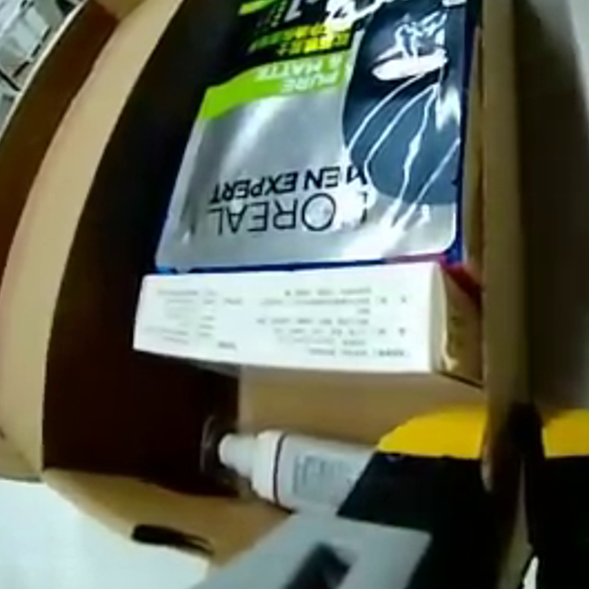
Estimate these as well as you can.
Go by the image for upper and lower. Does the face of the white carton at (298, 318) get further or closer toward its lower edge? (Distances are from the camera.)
Closer.

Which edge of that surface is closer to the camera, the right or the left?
Right.

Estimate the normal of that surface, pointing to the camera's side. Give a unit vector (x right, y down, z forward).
[-0.56, -0.31, -0.77]

